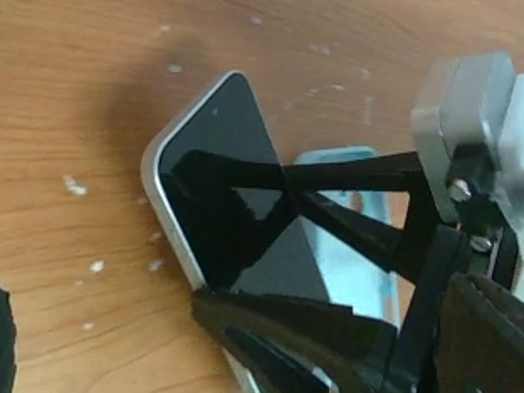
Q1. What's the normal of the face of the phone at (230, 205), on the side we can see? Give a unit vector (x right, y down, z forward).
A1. x=0.81, y=0.00, z=-0.58

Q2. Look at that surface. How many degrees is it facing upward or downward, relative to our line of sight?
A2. Down by 1°.

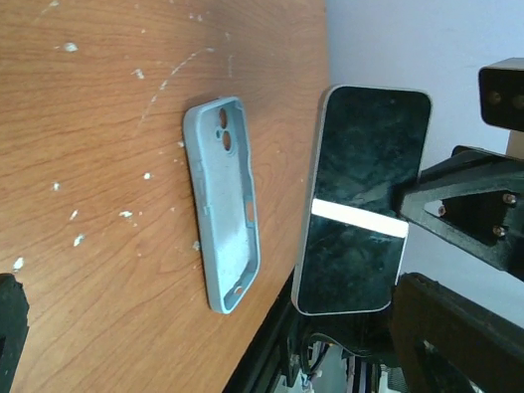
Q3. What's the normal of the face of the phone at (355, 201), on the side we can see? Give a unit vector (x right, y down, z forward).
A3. x=0.27, y=0.28, z=-0.92

